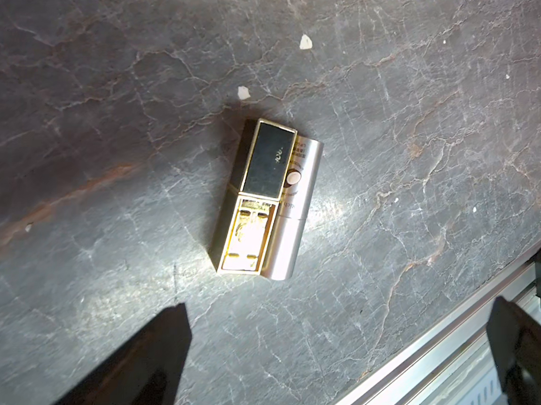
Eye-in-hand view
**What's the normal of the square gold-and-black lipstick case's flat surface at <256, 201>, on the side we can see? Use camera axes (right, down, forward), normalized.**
x=0.33, y=0.26, z=-0.91

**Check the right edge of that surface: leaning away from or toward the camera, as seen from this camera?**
away

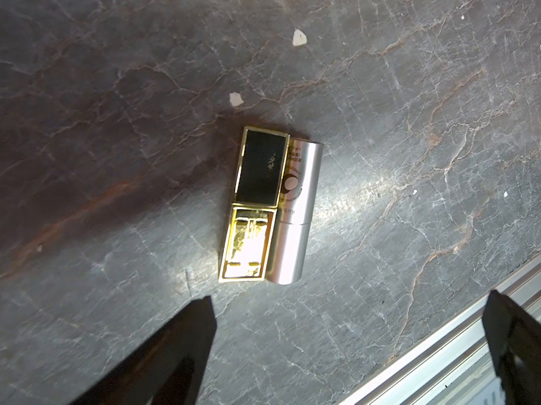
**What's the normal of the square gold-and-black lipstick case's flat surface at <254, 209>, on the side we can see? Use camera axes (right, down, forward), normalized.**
x=0.16, y=0.31, z=-0.94

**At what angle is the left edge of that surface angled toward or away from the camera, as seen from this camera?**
7° toward

